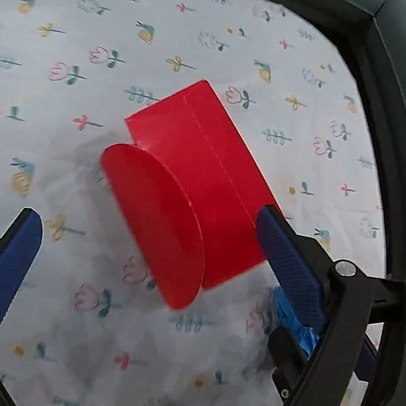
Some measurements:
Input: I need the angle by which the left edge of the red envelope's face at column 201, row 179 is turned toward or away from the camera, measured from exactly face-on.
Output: 0°
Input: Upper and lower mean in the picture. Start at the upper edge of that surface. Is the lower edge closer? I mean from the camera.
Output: yes
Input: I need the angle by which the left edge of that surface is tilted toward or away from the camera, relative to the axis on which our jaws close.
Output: 11° away
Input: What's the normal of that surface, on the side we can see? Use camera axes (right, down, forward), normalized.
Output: (0.01, -0.08, -1.00)
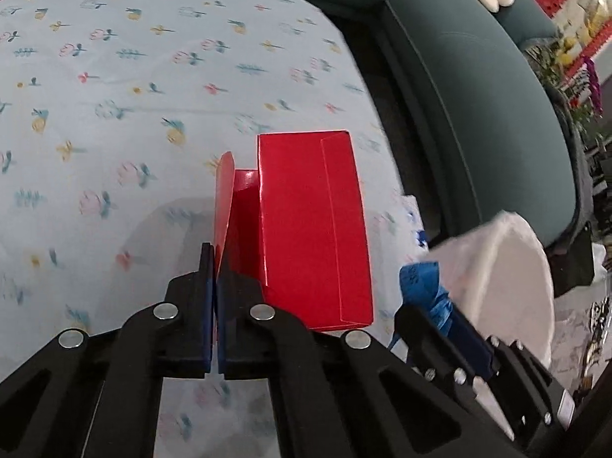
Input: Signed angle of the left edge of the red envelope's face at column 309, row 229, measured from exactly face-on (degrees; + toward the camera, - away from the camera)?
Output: 11
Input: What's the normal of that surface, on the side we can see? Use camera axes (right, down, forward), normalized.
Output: (0.18, -0.24, -0.95)
